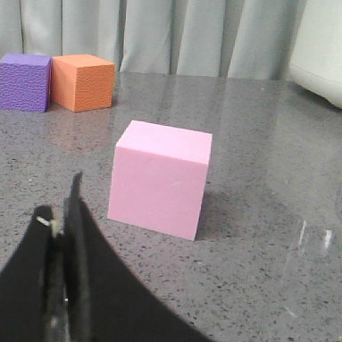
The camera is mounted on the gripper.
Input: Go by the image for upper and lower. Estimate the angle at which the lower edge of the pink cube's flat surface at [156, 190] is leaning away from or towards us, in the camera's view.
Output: 27° away
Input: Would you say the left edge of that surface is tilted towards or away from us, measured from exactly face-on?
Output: away
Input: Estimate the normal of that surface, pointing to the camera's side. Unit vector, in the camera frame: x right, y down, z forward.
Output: [-0.15, 0.41, -0.90]
